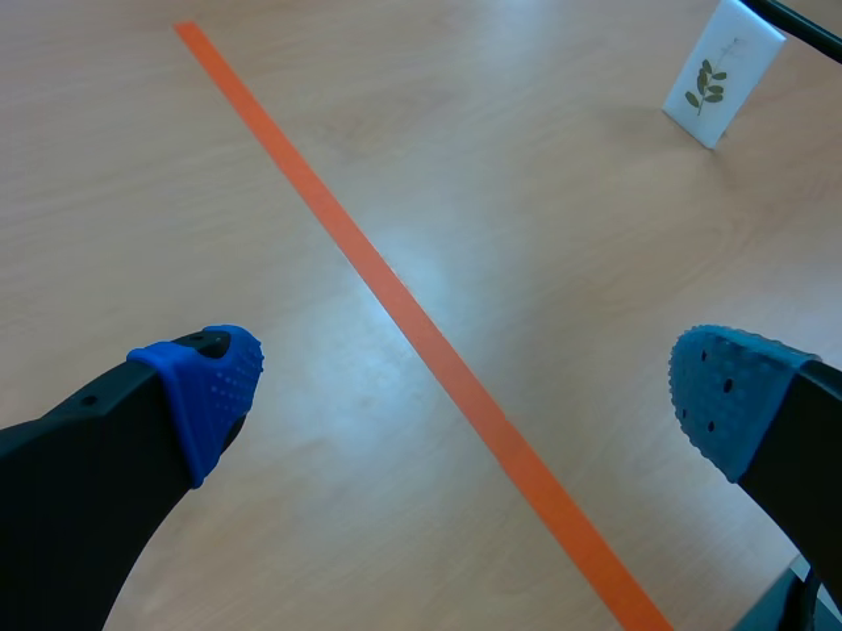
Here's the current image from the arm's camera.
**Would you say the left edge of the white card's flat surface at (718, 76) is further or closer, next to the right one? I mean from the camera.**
further

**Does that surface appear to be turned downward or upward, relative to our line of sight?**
down

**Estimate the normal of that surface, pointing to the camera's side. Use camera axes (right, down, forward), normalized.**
[-0.85, 0.41, -0.33]

